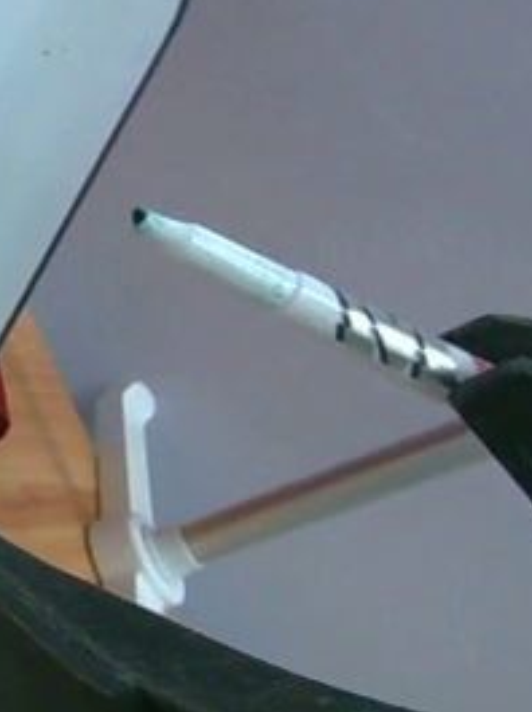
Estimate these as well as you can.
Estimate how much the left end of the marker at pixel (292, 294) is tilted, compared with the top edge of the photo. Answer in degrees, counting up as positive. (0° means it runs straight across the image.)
27
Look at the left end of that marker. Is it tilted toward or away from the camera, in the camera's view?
Toward.
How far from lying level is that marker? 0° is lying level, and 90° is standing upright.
29°.
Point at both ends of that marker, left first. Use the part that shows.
(132, 214) and (473, 385)
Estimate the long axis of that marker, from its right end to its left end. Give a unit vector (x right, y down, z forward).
[-0.81, -0.48, -0.33]
